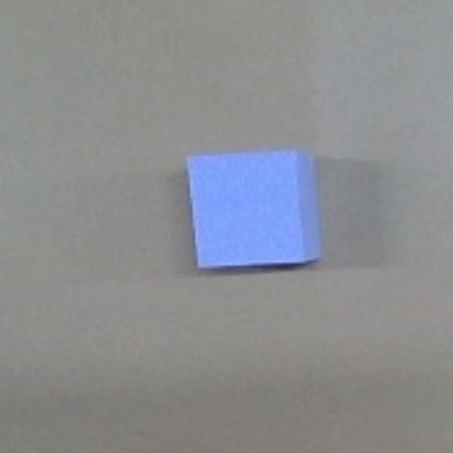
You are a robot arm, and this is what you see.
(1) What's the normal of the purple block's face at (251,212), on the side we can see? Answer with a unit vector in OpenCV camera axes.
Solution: x=-0.25, y=0.04, z=-0.97
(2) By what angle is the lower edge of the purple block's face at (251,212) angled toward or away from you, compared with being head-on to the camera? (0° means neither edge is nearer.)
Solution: Away by 2°.
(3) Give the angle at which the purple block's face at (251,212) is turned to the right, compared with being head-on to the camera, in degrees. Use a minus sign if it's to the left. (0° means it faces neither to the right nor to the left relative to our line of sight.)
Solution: -13
